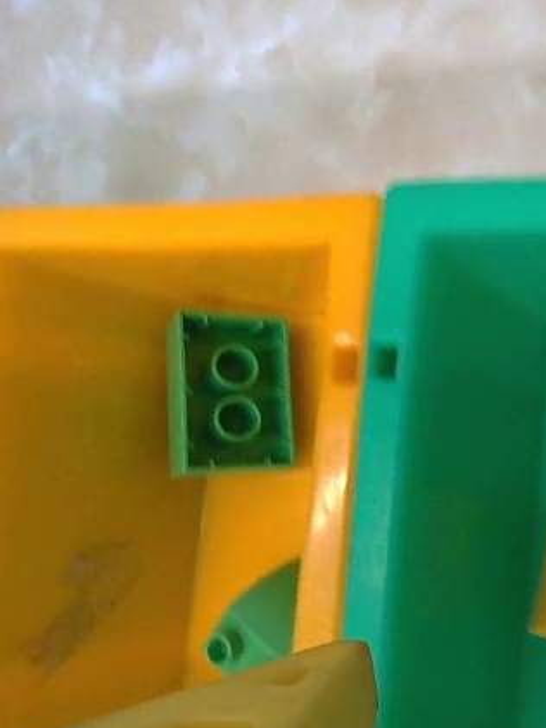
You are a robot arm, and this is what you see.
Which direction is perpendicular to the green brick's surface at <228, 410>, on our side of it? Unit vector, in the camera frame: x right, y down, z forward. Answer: [0.29, -0.17, -0.94]
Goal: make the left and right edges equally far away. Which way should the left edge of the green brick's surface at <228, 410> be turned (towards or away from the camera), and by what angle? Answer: turn it away from the camera by 14 deg
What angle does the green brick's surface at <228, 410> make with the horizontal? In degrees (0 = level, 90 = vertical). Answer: 57 deg
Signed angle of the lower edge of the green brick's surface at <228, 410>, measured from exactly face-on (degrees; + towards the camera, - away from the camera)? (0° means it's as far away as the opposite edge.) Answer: 7
